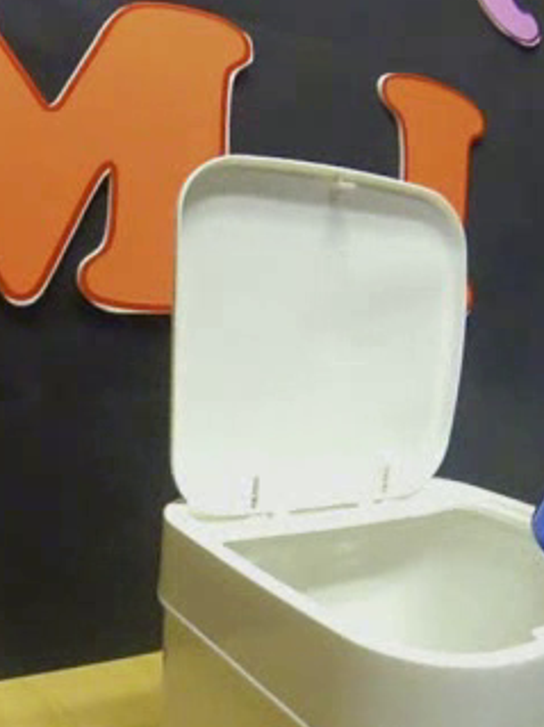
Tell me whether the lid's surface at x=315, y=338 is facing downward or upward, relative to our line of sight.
down
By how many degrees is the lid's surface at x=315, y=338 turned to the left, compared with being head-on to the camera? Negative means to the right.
-36
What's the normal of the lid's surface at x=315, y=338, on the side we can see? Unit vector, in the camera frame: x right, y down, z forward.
[0.54, 0.15, -0.83]
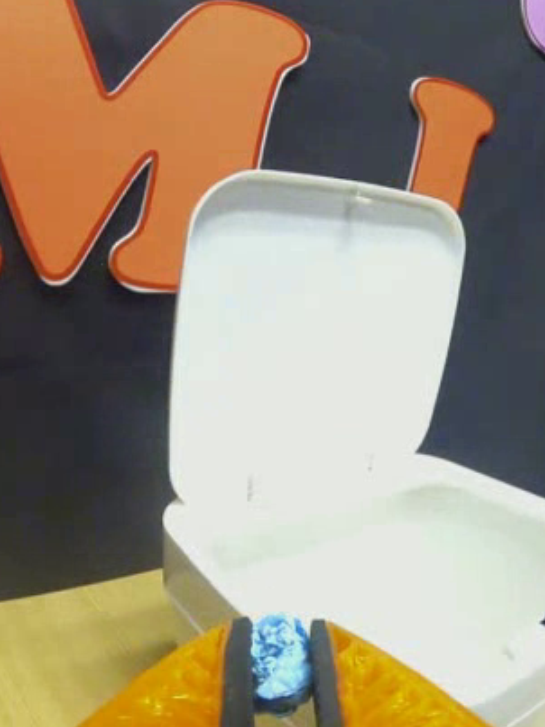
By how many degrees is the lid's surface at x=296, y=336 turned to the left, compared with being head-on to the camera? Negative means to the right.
-34
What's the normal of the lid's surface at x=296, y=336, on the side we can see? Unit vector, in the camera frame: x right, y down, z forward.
[0.51, 0.30, -0.81]
